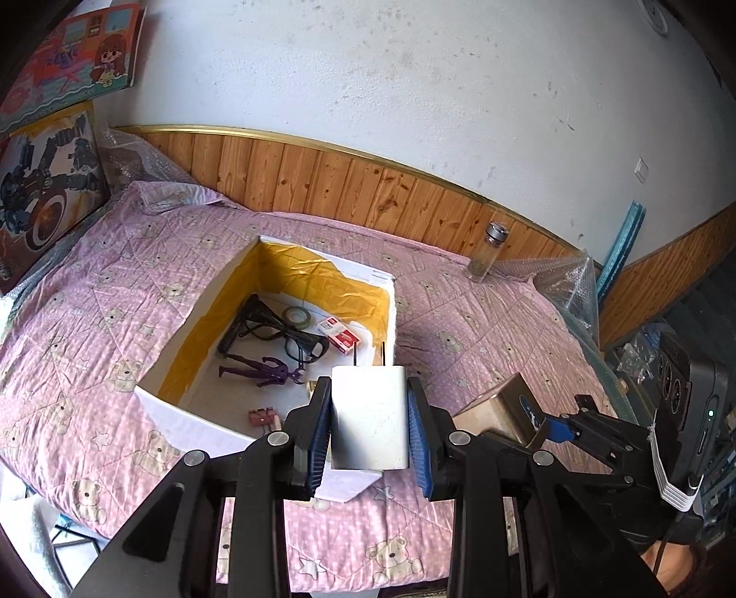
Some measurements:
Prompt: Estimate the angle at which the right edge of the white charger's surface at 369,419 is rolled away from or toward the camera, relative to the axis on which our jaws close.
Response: 2° toward the camera

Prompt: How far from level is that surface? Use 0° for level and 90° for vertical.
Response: 29°

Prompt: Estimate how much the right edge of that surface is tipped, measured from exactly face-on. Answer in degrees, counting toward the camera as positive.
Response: 0

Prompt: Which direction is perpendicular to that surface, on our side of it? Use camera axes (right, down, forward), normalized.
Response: [-0.01, -0.50, -0.87]

